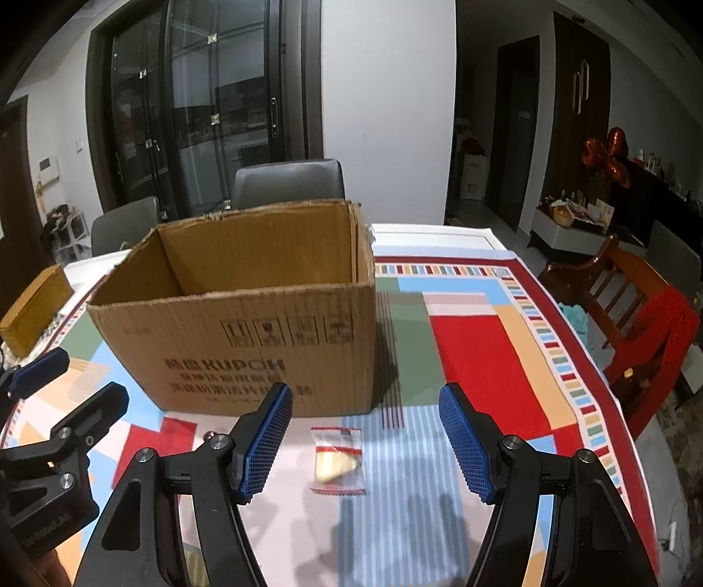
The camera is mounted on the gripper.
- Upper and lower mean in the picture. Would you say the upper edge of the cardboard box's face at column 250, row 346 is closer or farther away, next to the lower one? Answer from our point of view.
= Closer.
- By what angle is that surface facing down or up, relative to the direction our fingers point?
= 27° down.
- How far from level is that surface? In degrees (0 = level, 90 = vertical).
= 88°.
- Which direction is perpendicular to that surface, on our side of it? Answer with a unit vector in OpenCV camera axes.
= [0.05, 0.61, -0.79]
